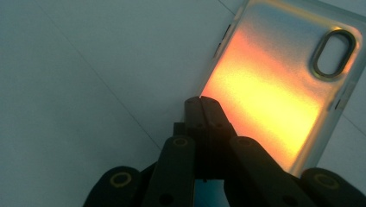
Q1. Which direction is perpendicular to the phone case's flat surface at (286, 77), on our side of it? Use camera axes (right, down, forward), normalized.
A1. [-0.10, -0.11, -0.99]

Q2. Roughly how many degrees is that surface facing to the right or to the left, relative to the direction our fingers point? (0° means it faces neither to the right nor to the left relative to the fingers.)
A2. to the left by 7°

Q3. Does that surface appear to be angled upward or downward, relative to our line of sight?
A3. upward

